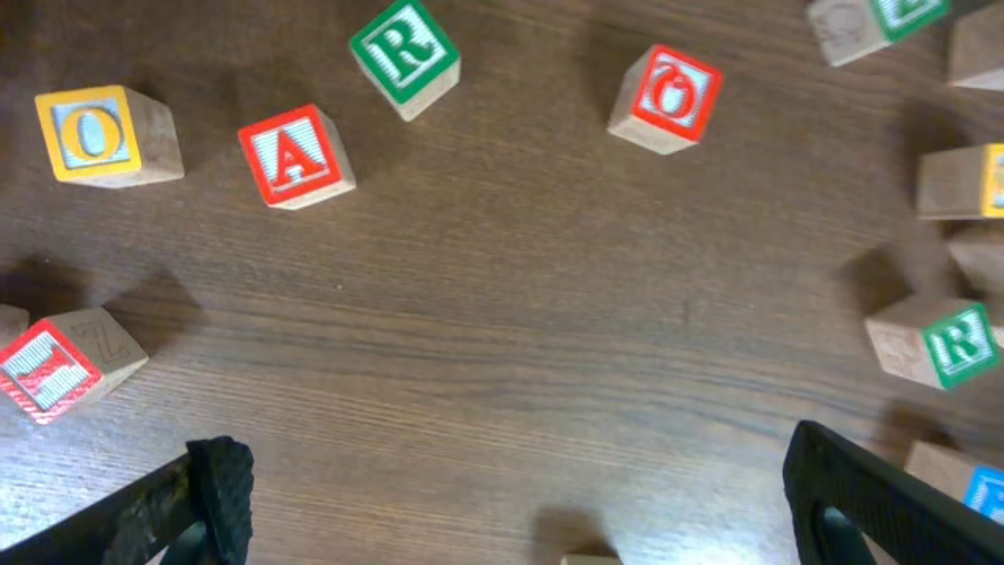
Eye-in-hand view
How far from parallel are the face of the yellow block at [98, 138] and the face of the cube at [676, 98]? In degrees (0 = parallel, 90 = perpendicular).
1 degree.
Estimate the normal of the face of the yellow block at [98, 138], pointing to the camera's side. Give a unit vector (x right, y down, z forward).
(0.09, 0.09, -0.99)
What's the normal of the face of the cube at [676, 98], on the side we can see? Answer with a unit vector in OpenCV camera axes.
(0.08, 0.10, -0.99)
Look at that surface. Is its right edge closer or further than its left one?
Further.
